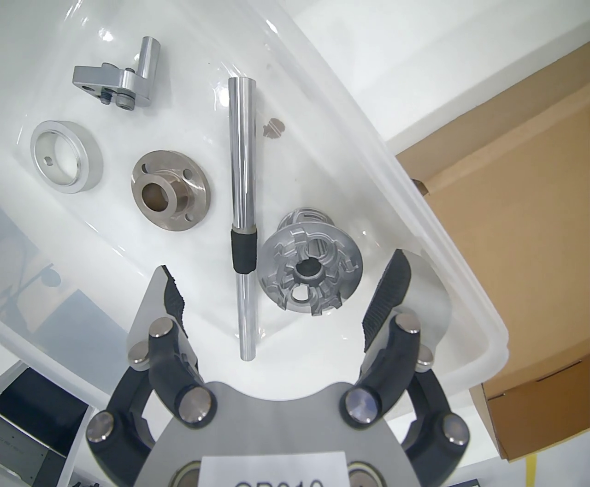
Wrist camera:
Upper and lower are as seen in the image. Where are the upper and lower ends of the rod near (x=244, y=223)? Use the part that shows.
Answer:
(x=241, y=77) and (x=248, y=360)
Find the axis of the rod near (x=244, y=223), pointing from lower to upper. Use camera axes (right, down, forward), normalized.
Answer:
(0.06, -0.92, -0.39)
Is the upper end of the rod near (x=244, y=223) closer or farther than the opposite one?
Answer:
Closer
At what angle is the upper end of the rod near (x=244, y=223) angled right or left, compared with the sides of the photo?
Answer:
Left by 1 deg
